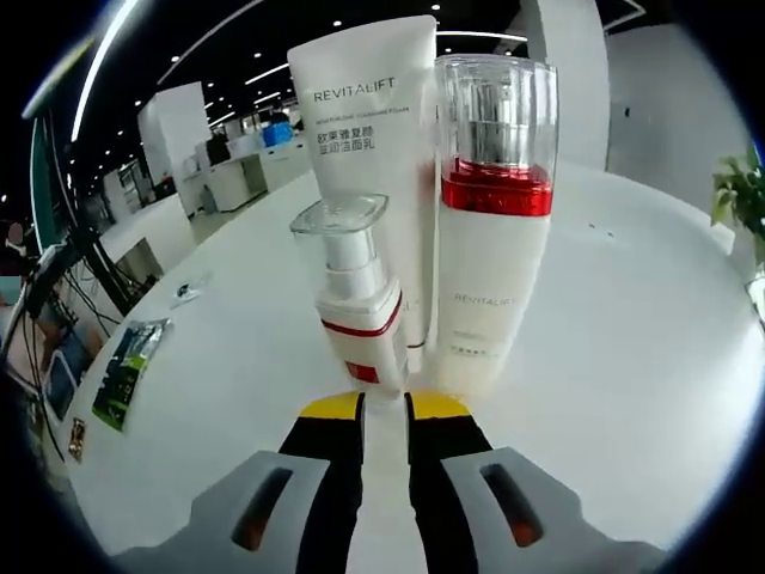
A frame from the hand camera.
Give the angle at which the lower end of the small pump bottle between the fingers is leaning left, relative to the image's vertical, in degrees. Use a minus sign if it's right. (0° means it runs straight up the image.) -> -16
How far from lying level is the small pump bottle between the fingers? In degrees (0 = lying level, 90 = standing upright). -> 81°
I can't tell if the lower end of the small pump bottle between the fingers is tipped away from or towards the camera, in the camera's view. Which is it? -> away
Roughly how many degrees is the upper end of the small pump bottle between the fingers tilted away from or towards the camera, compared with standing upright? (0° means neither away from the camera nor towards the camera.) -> away by 9°
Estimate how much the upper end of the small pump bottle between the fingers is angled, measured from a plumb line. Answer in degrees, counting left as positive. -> 1
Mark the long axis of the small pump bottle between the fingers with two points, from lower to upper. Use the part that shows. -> (386, 400) and (328, 197)
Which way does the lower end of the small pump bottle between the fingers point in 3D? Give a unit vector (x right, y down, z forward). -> (0.18, 0.84, 0.51)
